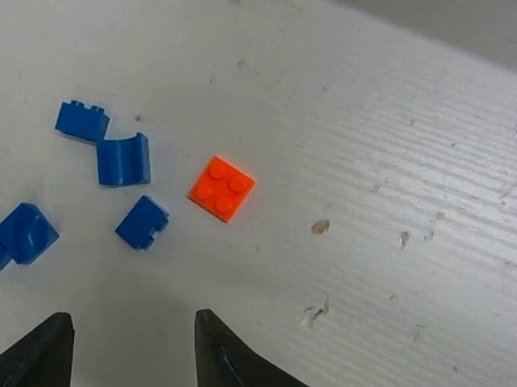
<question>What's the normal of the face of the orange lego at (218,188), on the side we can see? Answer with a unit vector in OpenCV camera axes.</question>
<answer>[-0.06, -0.09, -0.99]</answer>
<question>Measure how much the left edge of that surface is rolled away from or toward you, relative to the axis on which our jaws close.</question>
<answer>Away by 15 deg.</answer>
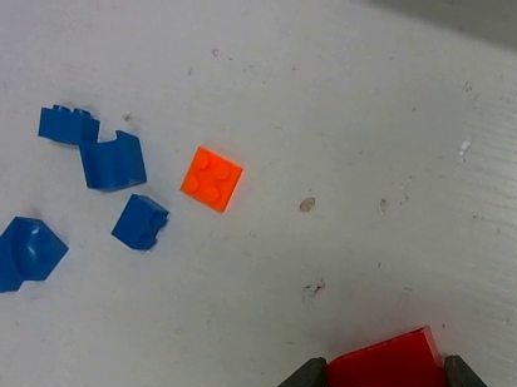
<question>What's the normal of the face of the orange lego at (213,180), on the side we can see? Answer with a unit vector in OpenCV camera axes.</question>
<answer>[-0.40, -0.09, -0.91]</answer>
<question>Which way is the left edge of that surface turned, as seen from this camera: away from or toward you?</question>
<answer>Away.</answer>
